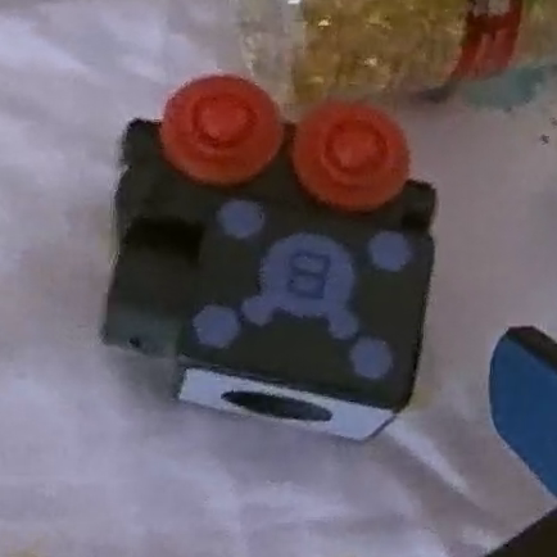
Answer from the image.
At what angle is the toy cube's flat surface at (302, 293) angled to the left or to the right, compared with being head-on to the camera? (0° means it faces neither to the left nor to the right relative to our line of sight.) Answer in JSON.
{"direction": "right", "degrees": 5}
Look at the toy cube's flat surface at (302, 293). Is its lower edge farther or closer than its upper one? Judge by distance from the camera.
closer
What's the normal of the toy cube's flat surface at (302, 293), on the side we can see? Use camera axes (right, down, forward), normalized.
(0.05, -0.38, -0.92)
